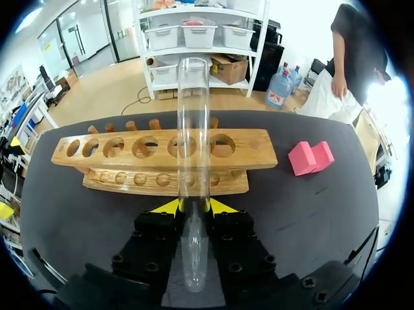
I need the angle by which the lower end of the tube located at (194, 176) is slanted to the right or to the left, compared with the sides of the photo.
0°

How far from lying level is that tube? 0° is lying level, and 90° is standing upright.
23°

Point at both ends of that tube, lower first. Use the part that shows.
(195, 292) and (195, 57)

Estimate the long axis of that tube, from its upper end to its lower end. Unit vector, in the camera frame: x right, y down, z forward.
[0.01, 0.99, -0.11]

